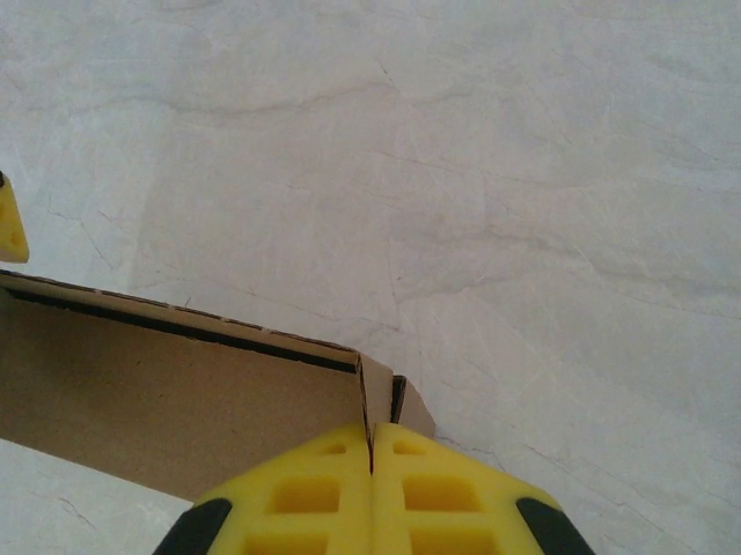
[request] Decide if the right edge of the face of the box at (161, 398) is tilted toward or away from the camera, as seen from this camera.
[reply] Toward.
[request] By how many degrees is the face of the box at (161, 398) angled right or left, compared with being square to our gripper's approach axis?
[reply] Left by 10 degrees.
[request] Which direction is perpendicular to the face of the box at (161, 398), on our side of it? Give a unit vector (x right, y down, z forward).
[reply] (-0.16, -0.06, -0.99)
